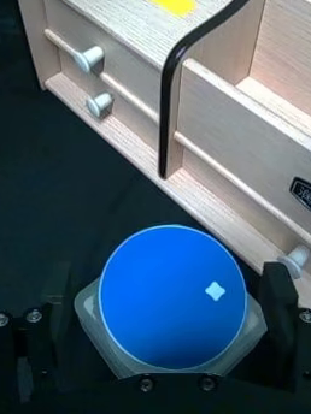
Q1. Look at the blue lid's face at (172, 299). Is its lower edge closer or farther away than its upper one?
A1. closer

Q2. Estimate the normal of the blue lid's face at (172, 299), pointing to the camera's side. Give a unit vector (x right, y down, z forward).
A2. [-0.02, -0.52, -0.86]

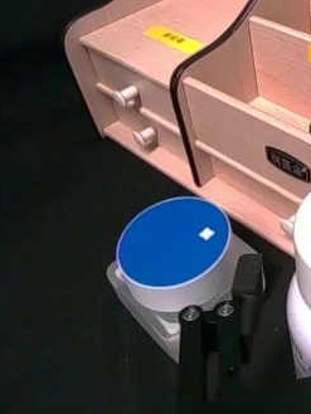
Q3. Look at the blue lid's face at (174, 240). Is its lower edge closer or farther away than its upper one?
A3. closer

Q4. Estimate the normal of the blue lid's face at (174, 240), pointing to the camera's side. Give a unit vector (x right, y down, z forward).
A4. [-0.28, -0.67, -0.69]

